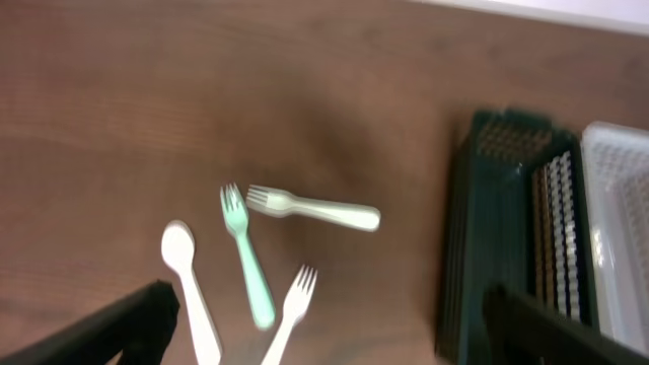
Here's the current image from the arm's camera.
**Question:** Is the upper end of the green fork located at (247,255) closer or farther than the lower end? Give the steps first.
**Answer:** Ends: upper (226,185); lower (268,328)
Axis, lower to upper (right, down, forward): x=-0.35, y=-0.88, z=0.32
Result: farther

